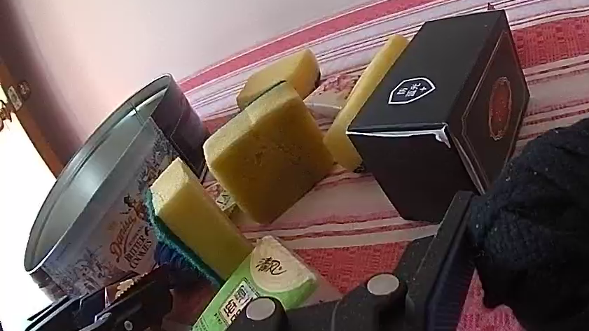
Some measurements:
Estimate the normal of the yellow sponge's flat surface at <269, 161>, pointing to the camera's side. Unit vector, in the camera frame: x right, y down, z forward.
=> [0.27, 0.42, -0.87]
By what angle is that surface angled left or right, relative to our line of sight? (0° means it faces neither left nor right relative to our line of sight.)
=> Right by 14 degrees.
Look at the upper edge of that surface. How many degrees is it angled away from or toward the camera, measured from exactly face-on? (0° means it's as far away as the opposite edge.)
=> Toward the camera by 25 degrees.
